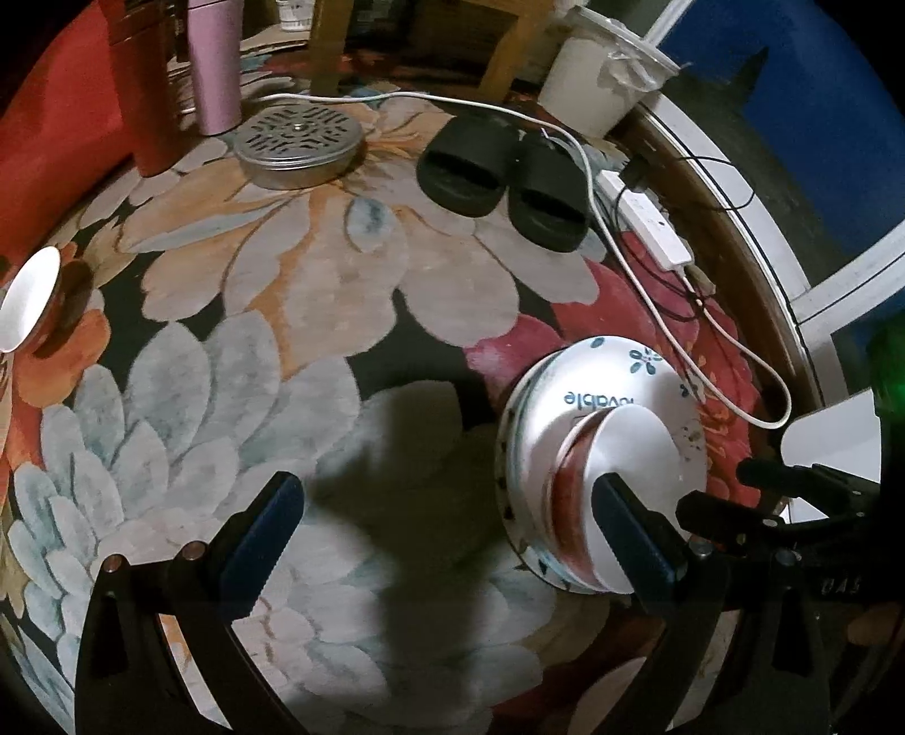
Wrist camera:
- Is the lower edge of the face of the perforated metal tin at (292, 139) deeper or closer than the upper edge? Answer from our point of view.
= Closer
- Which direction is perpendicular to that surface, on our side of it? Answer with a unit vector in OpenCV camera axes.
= x=0.29, y=-0.38, z=-0.88
